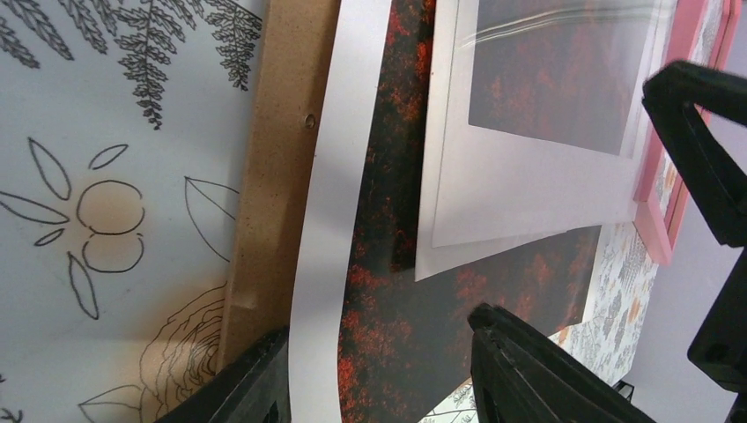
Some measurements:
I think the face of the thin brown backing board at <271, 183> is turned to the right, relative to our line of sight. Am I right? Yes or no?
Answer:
yes
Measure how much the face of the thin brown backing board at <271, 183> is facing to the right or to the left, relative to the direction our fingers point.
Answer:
40° right
